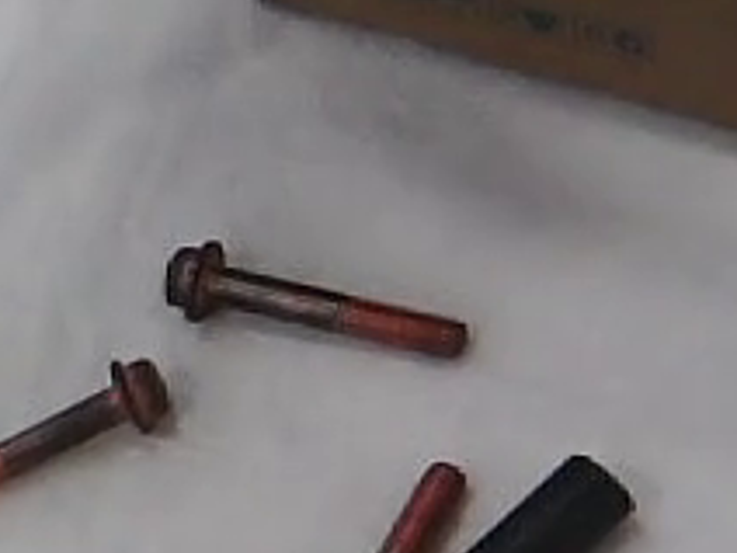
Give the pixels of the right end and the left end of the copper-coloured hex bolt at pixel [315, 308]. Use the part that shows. [468, 344] and [167, 274]
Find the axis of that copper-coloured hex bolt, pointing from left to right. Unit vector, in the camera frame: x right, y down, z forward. [0.93, 0.23, -0.30]
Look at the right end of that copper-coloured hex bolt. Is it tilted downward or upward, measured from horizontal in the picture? downward
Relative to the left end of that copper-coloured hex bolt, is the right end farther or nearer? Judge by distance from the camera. nearer
